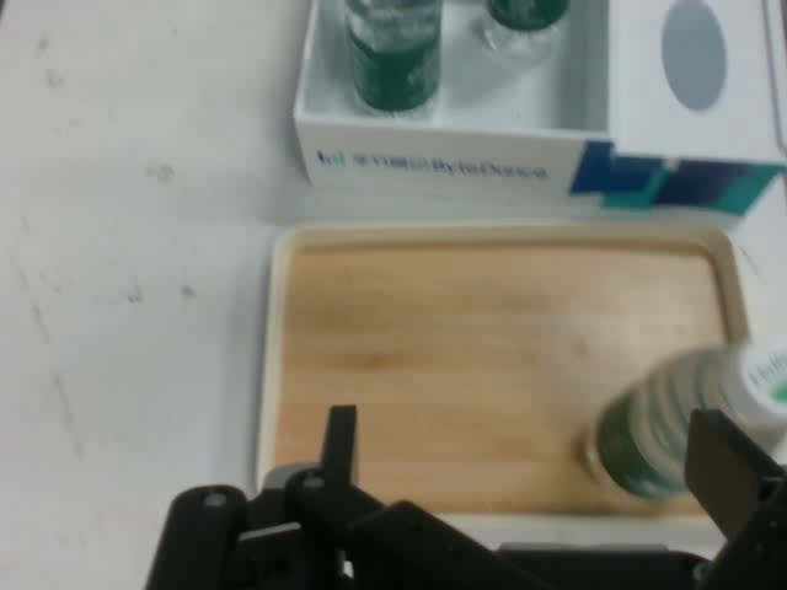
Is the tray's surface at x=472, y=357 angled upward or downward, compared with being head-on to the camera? up
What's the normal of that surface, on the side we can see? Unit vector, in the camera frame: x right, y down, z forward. x=-0.04, y=-0.36, z=-0.93
